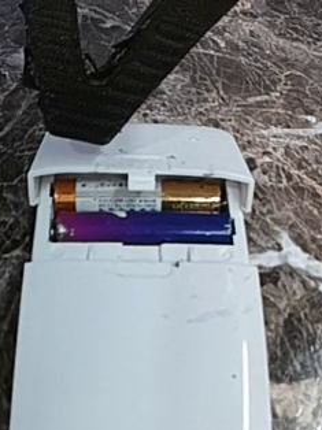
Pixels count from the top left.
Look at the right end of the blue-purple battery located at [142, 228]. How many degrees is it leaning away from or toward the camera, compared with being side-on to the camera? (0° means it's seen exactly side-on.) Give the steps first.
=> Ends: right [232, 230]; left [52, 228]
Axis, left to right (right, down, forward): (1.00, 0.02, 0.06)
Result: away by 1 degree
